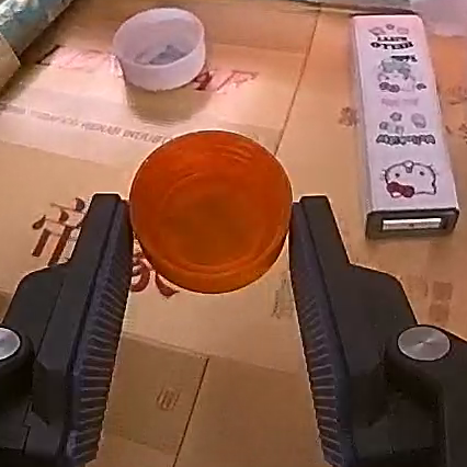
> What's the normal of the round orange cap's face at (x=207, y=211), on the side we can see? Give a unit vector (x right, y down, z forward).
(-0.12, -0.17, -0.98)
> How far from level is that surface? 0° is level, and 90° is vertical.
18°.
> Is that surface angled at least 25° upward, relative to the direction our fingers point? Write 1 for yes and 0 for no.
1
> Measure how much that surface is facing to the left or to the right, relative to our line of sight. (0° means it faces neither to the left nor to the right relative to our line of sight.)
9° left.
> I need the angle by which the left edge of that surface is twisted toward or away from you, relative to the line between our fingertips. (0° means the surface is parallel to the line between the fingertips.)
9° away.
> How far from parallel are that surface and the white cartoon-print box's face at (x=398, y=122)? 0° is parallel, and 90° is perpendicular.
21°.
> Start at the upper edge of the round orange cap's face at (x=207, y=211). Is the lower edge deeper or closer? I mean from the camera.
Closer.
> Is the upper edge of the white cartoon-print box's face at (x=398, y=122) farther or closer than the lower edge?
Farther.
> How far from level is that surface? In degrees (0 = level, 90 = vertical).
3°.
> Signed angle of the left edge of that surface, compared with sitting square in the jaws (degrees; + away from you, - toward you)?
6
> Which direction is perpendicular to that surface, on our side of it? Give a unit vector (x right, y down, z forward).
(-0.09, -0.50, -0.86)
